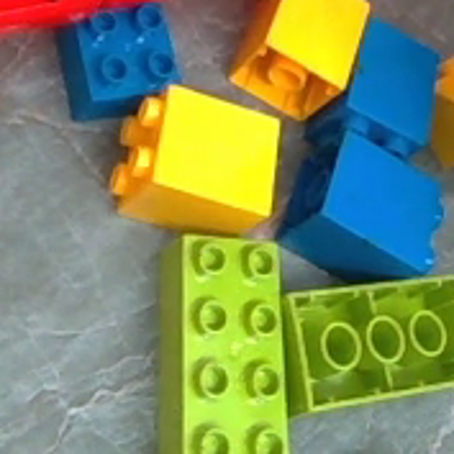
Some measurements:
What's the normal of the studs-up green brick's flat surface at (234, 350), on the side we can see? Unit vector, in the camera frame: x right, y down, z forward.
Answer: x=0.39, y=-0.27, z=-0.88
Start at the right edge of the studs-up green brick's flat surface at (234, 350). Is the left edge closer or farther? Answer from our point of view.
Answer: closer
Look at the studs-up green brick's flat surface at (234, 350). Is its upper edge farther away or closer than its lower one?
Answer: farther away
